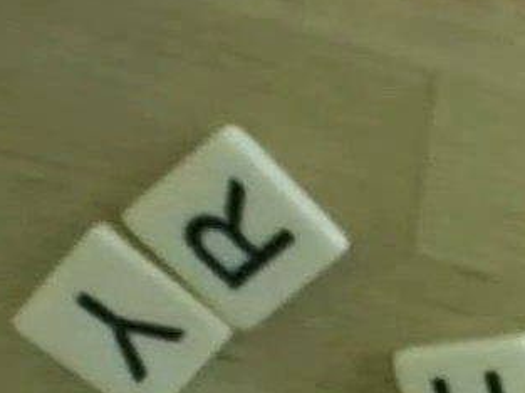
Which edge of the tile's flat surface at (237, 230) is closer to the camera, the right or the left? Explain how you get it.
Normal (right, down, forward): x=-0.27, y=0.20, z=-0.94
Result: right

